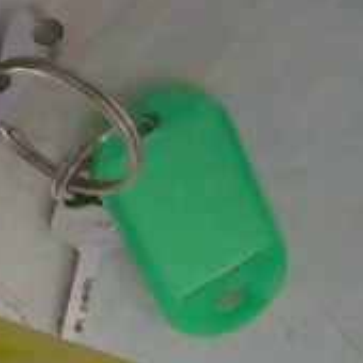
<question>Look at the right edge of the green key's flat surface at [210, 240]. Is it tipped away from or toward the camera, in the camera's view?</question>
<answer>Away.</answer>
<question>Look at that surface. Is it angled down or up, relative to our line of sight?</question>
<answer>Down.</answer>
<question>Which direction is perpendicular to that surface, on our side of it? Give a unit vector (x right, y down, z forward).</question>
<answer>[0.48, 0.53, -0.70]</answer>
